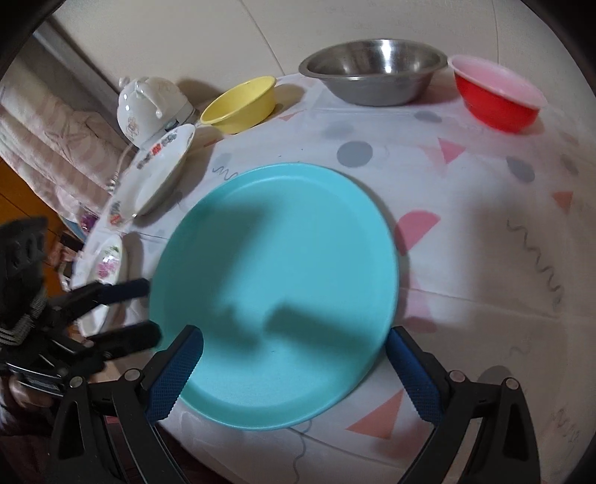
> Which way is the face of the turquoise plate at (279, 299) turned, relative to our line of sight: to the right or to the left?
left
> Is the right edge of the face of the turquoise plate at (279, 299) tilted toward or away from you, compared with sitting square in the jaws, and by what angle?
toward by 22°
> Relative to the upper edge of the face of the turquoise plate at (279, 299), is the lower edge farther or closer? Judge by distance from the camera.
closer
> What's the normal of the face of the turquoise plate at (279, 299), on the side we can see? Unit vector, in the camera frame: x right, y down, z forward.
[-0.36, -0.46, -0.81]
